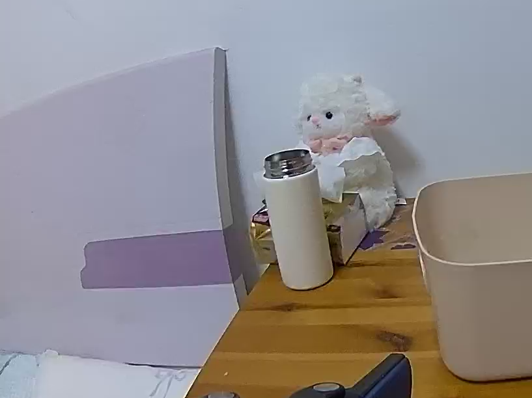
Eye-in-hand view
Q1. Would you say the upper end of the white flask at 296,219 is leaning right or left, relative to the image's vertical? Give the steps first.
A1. Ends: upper 286,150; lower 310,288
Result: left

